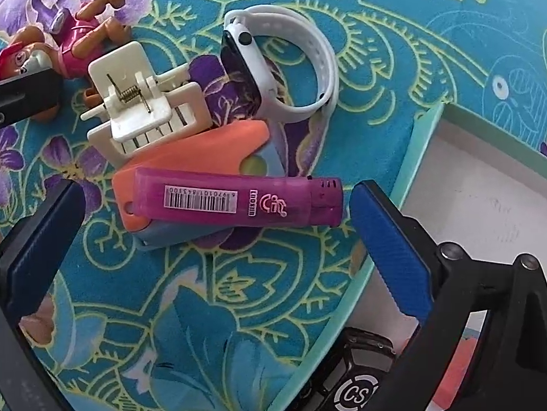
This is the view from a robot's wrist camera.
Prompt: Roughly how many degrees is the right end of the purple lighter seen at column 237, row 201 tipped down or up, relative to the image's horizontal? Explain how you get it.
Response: Ends: right column 343, row 203; left column 132, row 191
Result: 3 deg down

